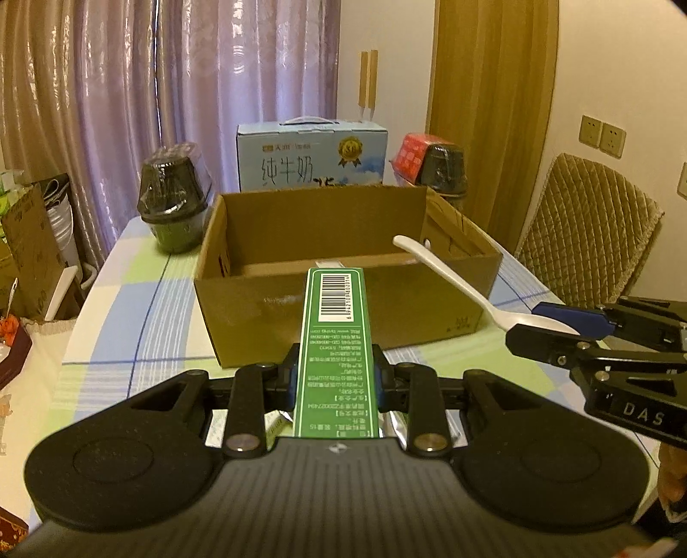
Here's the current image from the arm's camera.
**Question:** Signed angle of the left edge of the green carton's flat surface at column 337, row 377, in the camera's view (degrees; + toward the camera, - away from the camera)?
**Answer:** -4

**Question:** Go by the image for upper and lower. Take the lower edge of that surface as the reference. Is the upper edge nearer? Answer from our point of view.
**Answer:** no

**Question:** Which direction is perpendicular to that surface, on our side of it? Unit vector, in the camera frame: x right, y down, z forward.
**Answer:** x=-0.04, y=-0.80, z=-0.60

